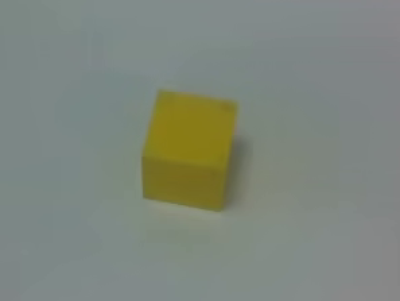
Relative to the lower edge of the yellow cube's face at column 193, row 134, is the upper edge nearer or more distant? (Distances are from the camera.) More distant
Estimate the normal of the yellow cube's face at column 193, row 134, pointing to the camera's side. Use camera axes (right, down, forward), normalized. x=0.08, y=-0.58, z=-0.81
